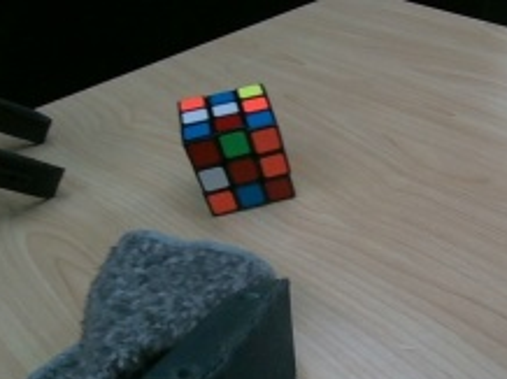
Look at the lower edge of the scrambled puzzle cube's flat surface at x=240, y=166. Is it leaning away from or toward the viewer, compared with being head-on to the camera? away from the viewer
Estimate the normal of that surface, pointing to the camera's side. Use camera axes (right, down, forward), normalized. (0.10, 0.53, -0.84)
